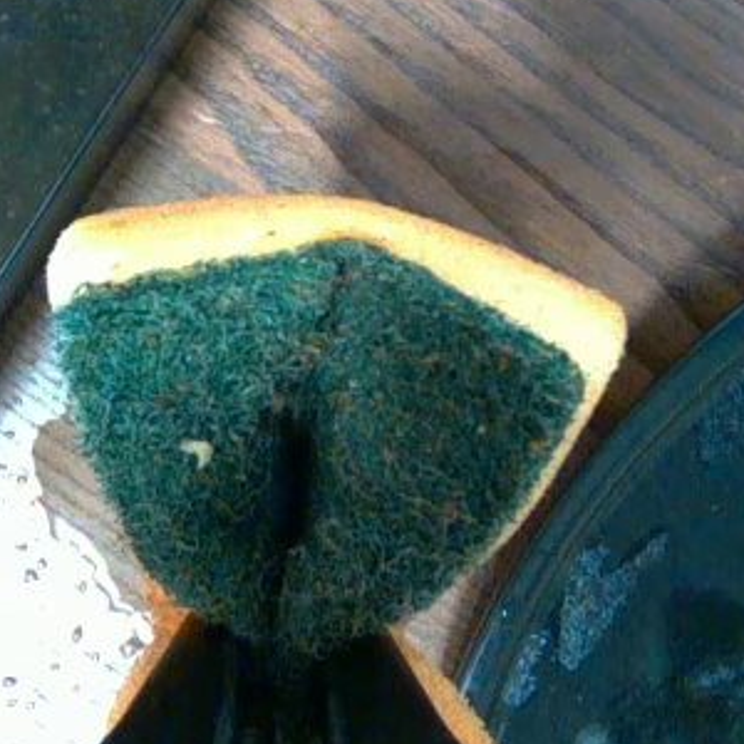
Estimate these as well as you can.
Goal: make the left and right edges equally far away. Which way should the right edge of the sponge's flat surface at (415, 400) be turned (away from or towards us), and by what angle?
turn it 5° towards us

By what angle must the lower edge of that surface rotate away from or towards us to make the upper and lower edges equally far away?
turn it 8° towards us

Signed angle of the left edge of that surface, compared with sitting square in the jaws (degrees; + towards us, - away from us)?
-5

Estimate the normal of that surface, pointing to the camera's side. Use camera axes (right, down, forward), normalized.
[0.04, 0.10, -0.99]

